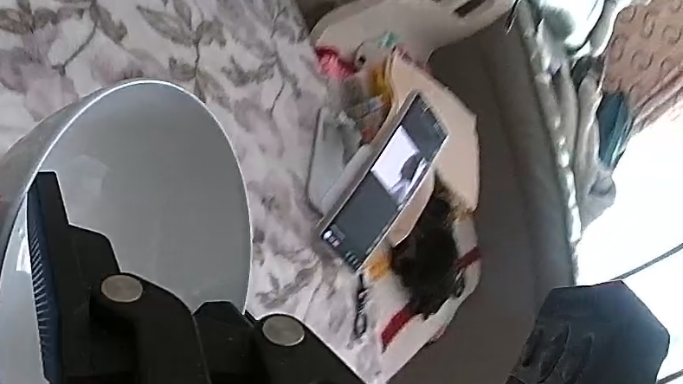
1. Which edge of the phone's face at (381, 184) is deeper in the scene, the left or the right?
Right.
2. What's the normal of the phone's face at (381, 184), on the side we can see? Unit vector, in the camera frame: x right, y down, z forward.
[0.58, 0.31, -0.75]
